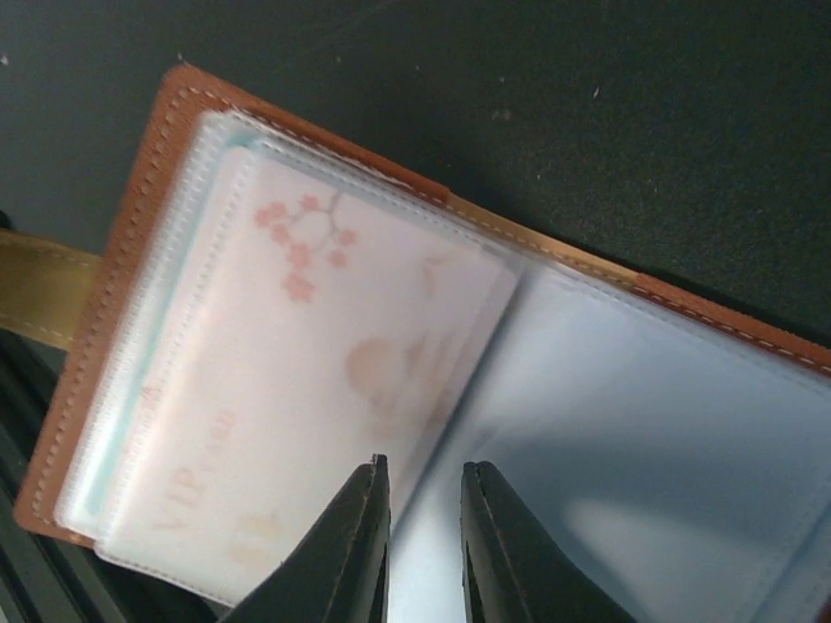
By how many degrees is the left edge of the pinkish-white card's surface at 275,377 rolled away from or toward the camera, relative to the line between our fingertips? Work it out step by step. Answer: Normal (right, down, forward): x=-0.07, y=0.13, z=-0.99
Line between the fingertips: x=1.00, y=-0.01, z=-0.01
Result: 3° away from the camera
